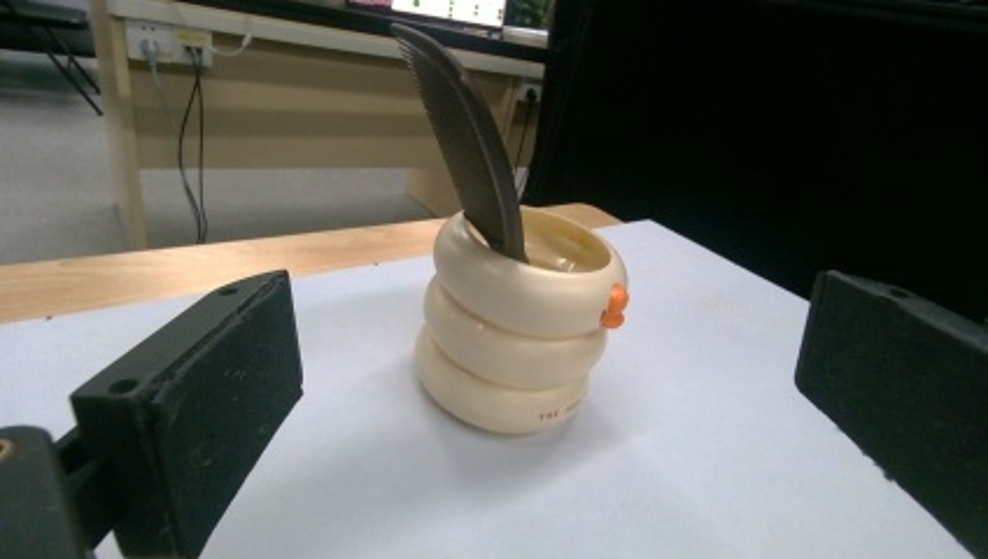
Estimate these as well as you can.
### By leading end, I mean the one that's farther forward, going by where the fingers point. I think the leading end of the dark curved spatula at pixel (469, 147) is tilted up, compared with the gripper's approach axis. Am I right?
No.

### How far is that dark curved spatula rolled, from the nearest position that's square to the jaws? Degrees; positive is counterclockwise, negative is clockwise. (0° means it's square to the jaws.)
19

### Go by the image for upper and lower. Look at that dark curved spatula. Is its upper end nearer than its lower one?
Yes.

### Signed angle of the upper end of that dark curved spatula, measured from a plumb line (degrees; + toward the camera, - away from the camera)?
22

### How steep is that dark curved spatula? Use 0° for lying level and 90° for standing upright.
55 degrees.

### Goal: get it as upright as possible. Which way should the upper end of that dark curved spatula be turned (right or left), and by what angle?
Turn it right by 30 degrees.

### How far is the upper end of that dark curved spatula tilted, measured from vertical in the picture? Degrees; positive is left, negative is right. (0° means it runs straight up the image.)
21

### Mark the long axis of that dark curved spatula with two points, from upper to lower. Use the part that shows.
(416, 13) and (515, 265)

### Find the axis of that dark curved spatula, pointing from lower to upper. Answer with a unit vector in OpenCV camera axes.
[-0.29, -0.64, -0.71]

